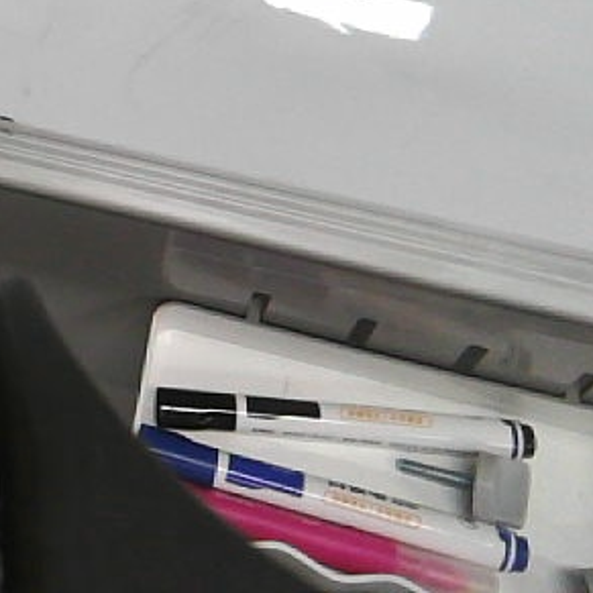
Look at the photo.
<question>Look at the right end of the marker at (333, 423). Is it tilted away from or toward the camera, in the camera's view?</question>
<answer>Away.</answer>
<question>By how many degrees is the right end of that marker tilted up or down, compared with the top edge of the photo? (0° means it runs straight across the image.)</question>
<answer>Down by 6°.</answer>
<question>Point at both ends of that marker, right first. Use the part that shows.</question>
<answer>(534, 442) and (155, 404)</answer>
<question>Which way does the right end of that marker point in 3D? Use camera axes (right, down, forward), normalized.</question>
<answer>[0.97, 0.05, 0.22]</answer>
